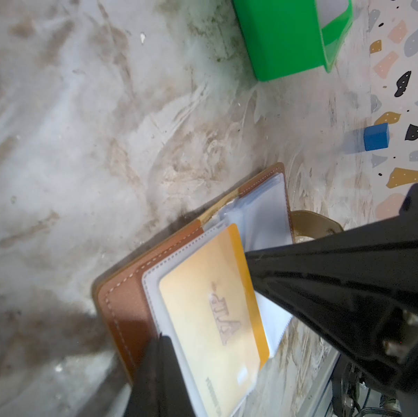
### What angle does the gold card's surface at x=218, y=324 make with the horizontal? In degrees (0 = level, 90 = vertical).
7°

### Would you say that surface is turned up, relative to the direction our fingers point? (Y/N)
Y

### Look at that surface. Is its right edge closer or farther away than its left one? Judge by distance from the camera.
farther away

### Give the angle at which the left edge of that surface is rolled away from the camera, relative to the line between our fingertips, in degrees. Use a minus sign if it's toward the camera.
-33

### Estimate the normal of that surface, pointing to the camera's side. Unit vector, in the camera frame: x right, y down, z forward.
(0.72, -0.01, -0.69)

